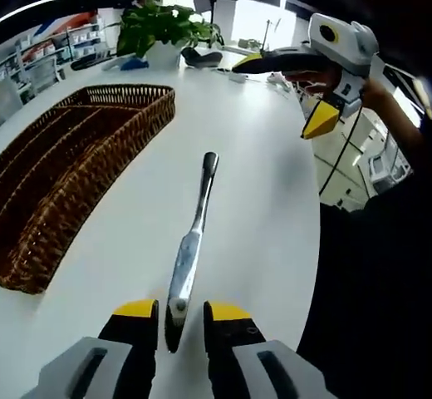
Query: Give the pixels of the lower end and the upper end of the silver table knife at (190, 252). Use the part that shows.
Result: (164, 350) and (213, 152)
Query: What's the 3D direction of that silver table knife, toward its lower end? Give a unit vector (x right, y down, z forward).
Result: x=-0.13, y=0.77, z=-0.62
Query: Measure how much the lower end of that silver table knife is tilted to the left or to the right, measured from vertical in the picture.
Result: Left by 14°.
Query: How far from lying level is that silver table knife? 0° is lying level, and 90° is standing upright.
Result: 2°.
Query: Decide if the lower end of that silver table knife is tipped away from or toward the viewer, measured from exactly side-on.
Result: Toward.
